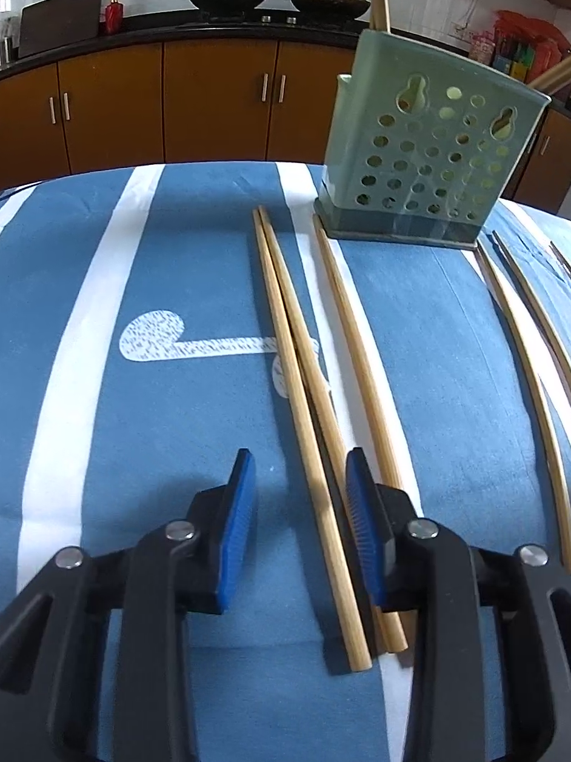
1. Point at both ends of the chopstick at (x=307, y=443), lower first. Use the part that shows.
(x=362, y=670) and (x=255, y=211)
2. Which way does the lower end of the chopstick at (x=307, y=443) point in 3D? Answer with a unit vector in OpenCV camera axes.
(0.17, 0.81, -0.56)
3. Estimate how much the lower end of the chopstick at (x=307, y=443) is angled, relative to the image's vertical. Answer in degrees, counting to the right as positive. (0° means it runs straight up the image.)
13
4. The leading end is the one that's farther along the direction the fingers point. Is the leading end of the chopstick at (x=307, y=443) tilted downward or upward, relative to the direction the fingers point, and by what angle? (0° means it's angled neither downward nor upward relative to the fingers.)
up by 39°
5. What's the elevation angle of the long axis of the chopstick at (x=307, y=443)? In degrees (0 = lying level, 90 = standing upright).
0°
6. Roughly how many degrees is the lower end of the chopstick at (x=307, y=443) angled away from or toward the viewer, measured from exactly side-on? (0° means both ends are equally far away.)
toward by 38°
